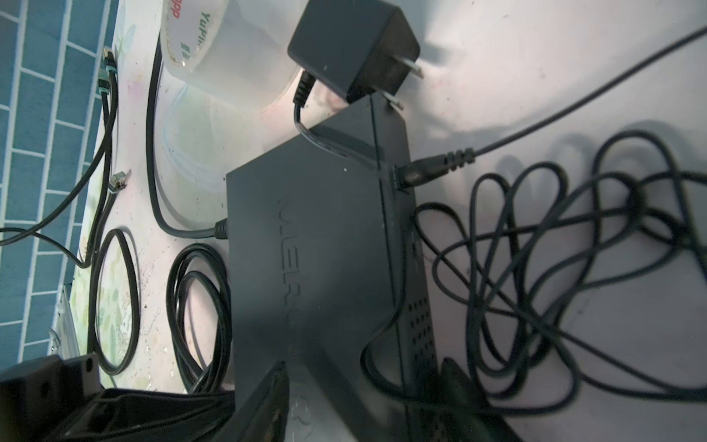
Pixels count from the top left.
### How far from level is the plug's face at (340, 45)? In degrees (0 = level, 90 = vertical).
4 degrees.

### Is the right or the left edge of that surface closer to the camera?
The right edge.

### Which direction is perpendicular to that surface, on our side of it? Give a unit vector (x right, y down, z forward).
[-0.52, -0.06, -0.85]

